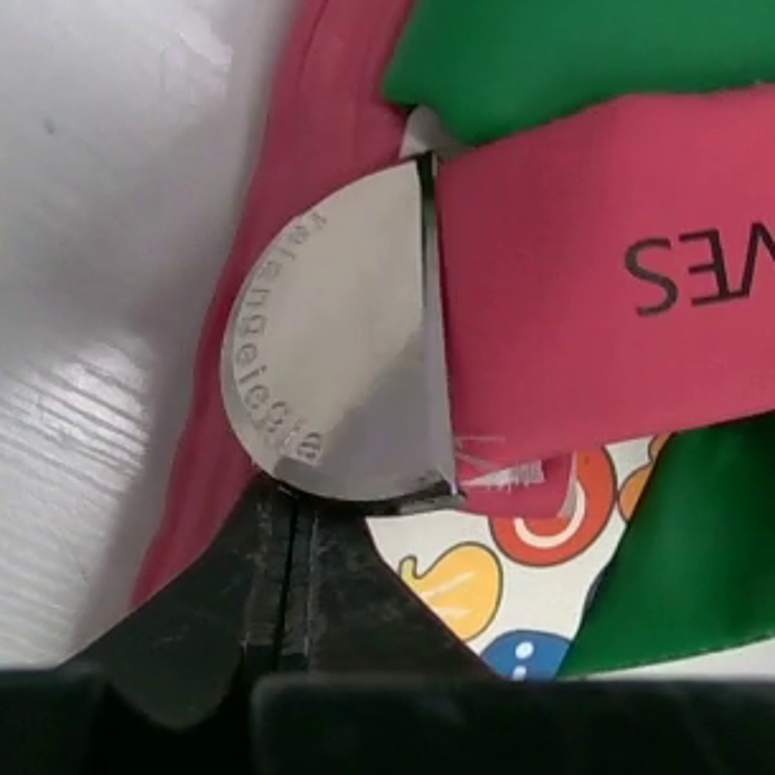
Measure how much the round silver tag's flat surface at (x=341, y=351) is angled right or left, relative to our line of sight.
12° left
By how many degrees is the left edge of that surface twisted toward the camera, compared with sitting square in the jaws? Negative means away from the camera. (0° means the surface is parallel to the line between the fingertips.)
-11
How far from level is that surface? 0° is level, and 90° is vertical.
53°
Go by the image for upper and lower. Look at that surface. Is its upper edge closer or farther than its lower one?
farther
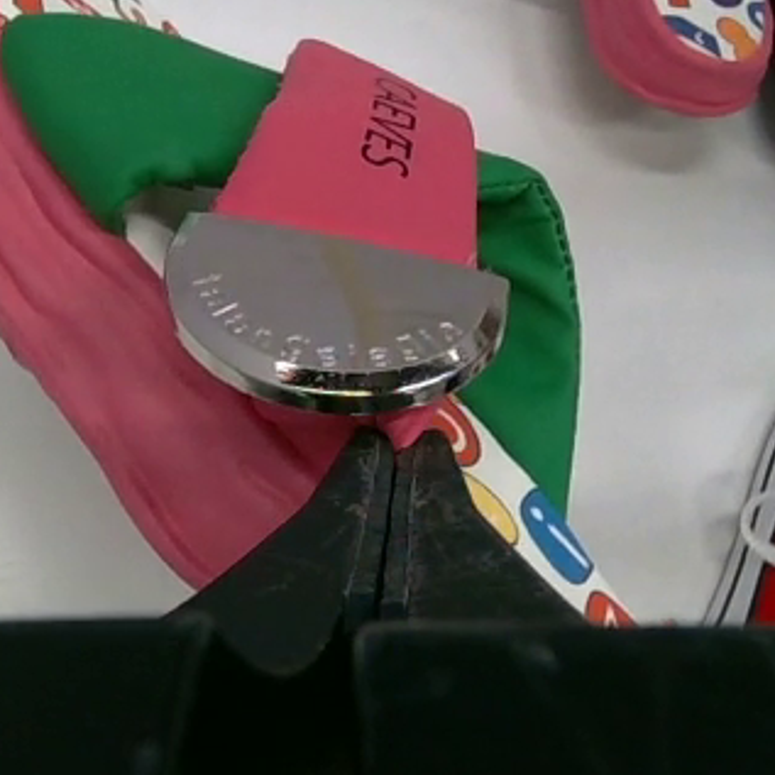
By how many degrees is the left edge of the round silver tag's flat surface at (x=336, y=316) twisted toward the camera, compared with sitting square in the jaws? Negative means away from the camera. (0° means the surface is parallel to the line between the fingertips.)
9
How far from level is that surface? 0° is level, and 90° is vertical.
34°
